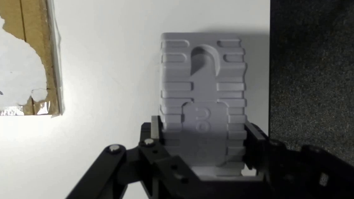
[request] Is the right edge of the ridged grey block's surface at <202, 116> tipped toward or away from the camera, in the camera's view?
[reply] Away from the camera
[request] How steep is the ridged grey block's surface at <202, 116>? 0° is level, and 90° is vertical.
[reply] 12°
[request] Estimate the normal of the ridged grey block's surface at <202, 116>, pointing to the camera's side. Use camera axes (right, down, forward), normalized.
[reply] (0.11, 0.05, -0.99)
